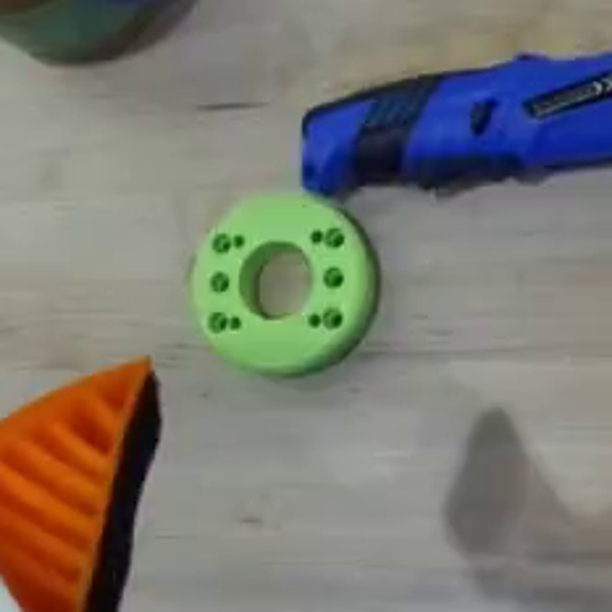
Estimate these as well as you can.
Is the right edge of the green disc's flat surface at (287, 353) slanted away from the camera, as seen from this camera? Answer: No
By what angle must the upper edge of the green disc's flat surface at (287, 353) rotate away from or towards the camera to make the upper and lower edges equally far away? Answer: Turn it towards the camera by 8 degrees
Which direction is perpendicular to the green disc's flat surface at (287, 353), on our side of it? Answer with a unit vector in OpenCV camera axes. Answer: [-0.33, -0.17, -0.93]
